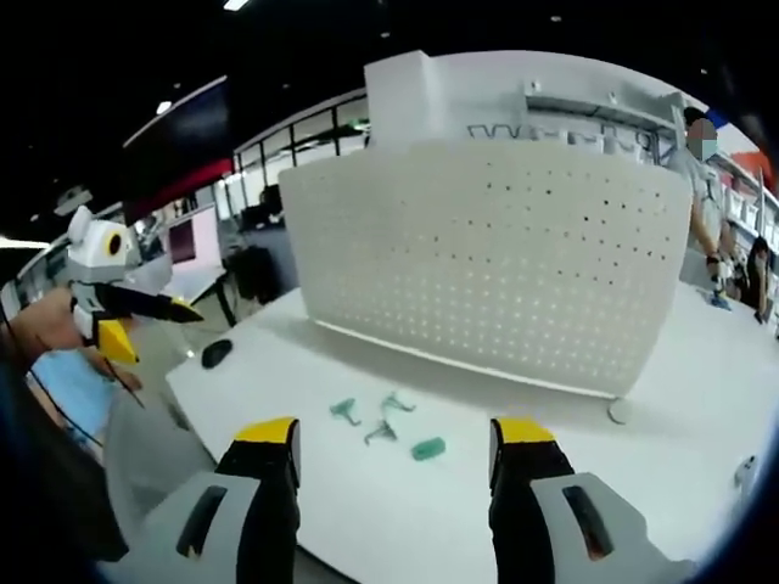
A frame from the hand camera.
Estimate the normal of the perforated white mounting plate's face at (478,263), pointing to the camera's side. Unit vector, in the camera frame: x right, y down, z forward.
[-0.52, 0.42, -0.74]
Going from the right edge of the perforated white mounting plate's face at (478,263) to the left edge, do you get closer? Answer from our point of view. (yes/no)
no
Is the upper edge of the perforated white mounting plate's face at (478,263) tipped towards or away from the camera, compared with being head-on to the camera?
towards the camera
